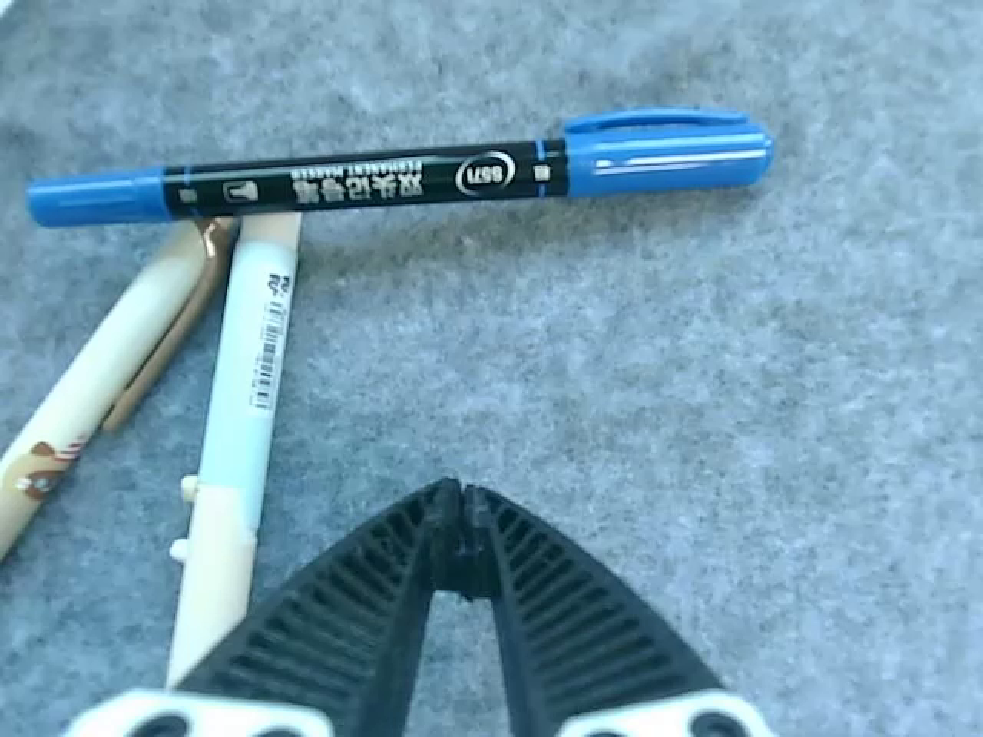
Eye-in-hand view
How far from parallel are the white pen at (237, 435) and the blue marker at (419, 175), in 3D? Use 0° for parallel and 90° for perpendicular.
77 degrees.
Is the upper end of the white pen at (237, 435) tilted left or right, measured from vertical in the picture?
Right.
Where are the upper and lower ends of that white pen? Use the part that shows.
(276, 208) and (194, 685)
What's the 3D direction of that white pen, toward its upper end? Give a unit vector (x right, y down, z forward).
(0.12, -0.98, 0.14)
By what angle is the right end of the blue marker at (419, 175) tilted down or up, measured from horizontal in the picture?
Up by 5 degrees.
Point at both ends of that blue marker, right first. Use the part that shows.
(772, 143) and (31, 209)
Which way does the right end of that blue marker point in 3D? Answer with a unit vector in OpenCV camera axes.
(0.99, -0.10, 0.02)
